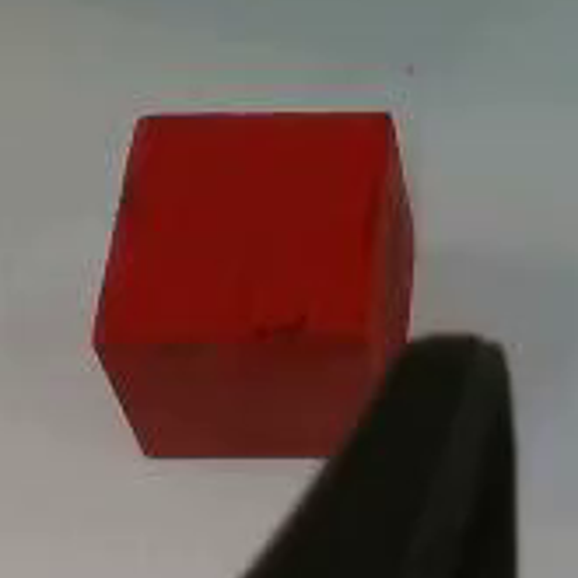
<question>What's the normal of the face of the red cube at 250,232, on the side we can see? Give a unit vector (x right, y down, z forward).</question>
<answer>(-0.16, -0.48, -0.86)</answer>
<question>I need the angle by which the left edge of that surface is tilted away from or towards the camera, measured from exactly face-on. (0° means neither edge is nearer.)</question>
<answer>away from the camera by 12°</answer>
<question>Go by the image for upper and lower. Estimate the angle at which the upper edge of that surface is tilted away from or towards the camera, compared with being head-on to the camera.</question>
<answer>away from the camera by 31°</answer>
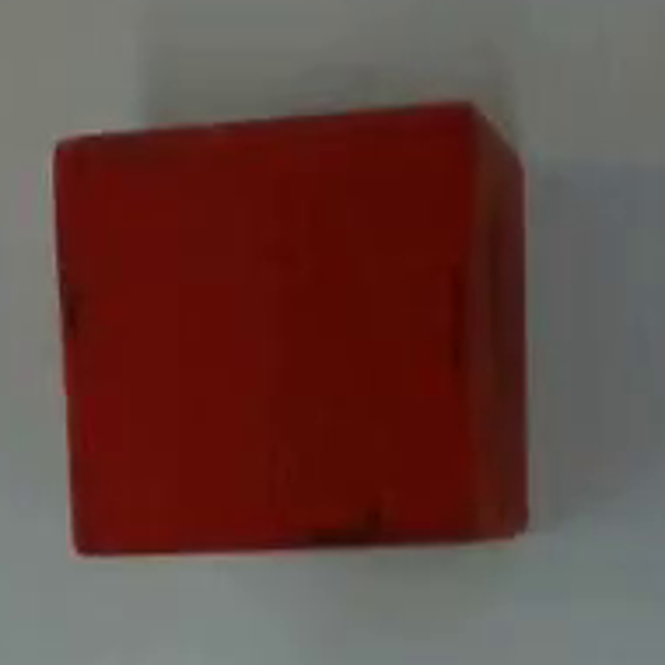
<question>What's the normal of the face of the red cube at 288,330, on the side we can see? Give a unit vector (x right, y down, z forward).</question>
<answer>(-0.21, -0.08, -0.97)</answer>
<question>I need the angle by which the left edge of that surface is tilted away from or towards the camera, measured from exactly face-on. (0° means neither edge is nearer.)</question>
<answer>away from the camera by 13°</answer>
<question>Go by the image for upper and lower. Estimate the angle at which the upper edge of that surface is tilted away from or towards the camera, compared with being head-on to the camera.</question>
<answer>away from the camera by 5°</answer>
